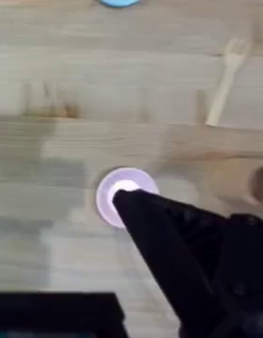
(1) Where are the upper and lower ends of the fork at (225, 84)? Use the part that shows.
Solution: (241, 39) and (211, 125)
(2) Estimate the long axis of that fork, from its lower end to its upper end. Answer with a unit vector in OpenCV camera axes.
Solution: x=0.29, y=-0.95, z=0.10
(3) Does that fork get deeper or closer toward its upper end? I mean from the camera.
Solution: deeper
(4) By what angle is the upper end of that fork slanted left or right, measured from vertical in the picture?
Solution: 19° right
